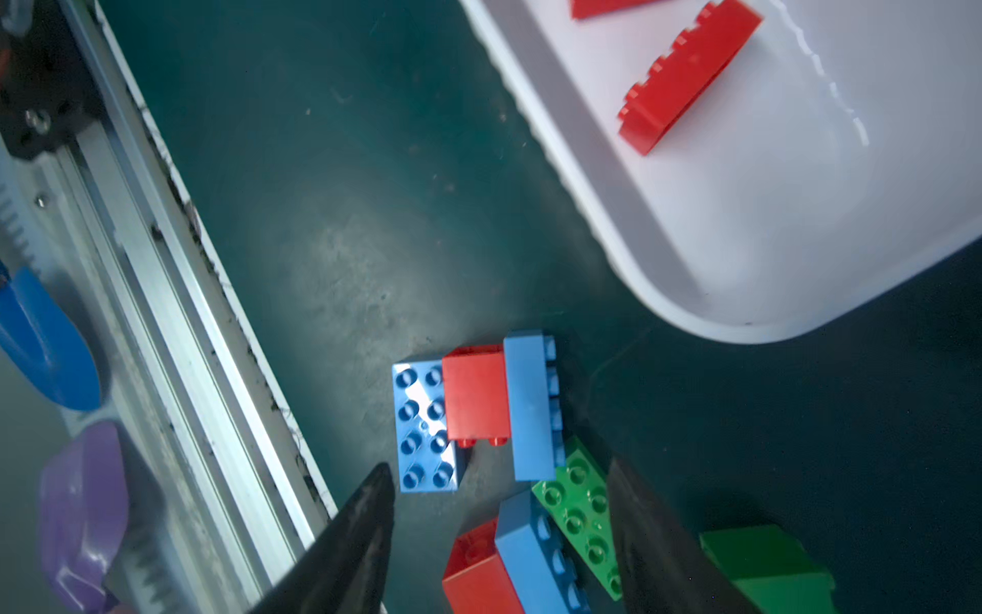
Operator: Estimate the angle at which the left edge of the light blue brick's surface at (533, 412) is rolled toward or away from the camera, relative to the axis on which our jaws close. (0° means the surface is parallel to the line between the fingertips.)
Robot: Away from the camera by 8 degrees
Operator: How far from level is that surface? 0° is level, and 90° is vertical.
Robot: 0 degrees
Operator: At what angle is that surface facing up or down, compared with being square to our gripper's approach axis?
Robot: Up by 29 degrees
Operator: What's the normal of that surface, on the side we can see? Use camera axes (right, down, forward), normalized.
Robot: x=-0.14, y=0.04, z=-0.99
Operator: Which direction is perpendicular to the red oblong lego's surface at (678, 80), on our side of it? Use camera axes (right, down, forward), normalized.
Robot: x=-0.15, y=0.08, z=-0.98
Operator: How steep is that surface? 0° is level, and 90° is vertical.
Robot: 3 degrees
